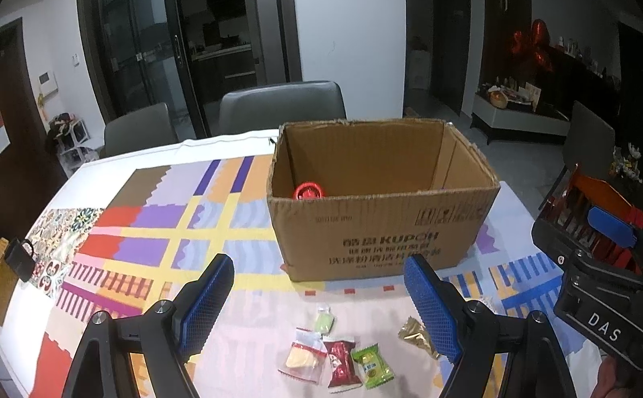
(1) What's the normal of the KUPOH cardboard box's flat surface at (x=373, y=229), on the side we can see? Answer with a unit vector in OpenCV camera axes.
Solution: [0.00, 0.69, -0.72]
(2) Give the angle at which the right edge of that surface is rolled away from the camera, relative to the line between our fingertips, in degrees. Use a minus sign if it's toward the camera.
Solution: -1
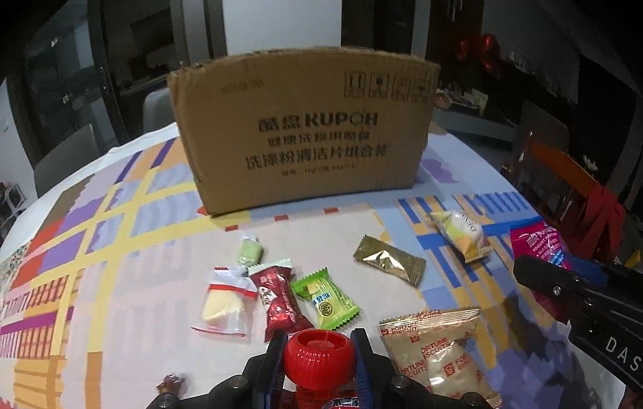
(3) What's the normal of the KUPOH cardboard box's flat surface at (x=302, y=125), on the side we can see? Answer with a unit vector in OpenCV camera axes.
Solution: [0.23, 0.65, -0.72]
